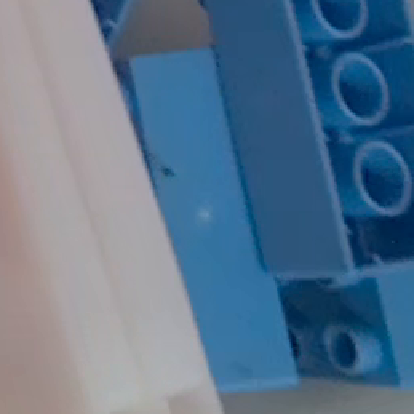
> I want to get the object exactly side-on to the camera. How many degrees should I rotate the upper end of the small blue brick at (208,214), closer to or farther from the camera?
Turn it farther from the camera by 3 degrees
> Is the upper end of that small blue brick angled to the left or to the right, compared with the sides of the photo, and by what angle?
Left by 16 degrees
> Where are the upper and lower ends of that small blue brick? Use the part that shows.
(161,52) and (259,390)
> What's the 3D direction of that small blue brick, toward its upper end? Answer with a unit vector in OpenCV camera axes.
[-0.23, -0.97, -0.05]
